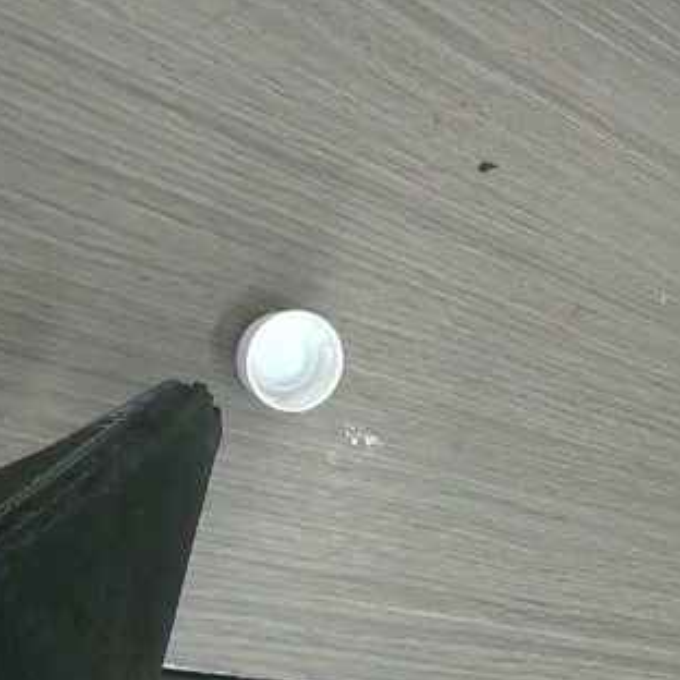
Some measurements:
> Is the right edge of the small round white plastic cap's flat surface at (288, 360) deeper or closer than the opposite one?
Deeper.
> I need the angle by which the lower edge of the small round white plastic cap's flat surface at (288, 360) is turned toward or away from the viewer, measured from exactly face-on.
6° away.
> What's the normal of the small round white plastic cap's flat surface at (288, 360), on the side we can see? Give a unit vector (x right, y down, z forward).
[0.39, 0.07, -0.92]
